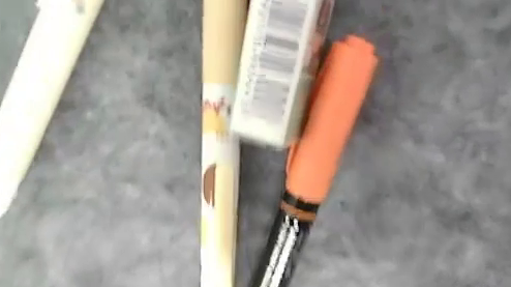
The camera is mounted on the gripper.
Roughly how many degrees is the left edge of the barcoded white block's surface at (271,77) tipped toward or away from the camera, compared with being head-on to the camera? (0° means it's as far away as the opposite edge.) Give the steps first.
Normal (right, down, forward): x=-0.19, y=0.17, z=-0.97
Result: Away by 9°.

